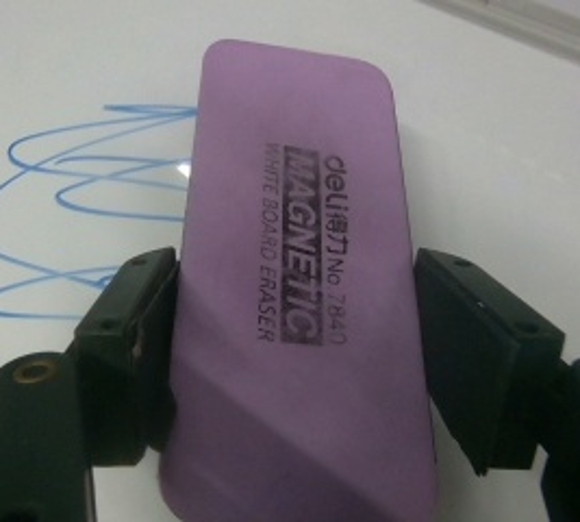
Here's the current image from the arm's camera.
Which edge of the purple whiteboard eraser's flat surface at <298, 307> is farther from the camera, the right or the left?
right
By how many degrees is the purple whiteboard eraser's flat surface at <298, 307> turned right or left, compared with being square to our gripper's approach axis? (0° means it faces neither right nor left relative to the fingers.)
right by 6°
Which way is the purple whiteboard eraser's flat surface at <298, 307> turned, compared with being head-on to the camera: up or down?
up
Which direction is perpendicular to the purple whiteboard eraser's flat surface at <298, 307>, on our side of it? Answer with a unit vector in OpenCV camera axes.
(0.17, -0.38, -0.91)
